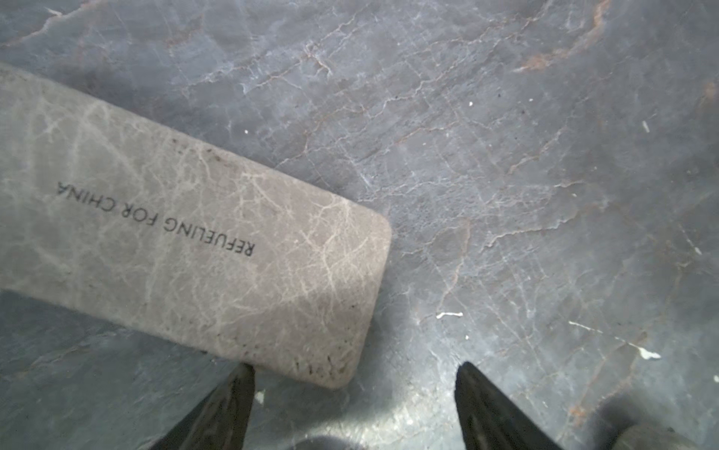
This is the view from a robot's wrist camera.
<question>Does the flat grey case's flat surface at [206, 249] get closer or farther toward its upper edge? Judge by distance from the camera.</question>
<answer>Farther</answer>
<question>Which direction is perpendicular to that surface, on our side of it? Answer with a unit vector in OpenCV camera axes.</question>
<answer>x=0.17, y=-0.21, z=-0.96</answer>
